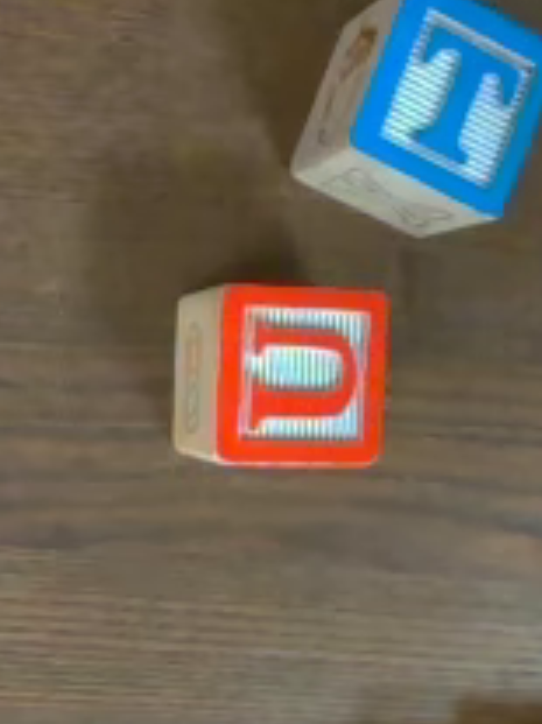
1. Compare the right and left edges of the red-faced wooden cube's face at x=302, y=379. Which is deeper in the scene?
the right edge
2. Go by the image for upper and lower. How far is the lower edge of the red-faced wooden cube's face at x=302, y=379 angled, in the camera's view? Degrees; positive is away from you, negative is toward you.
0
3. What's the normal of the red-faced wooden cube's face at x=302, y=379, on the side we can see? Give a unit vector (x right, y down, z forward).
(0.30, -0.01, -0.95)
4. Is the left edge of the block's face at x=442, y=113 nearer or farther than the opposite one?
nearer
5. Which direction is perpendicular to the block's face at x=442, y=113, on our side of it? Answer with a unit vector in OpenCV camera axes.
(0.31, -0.02, -0.95)
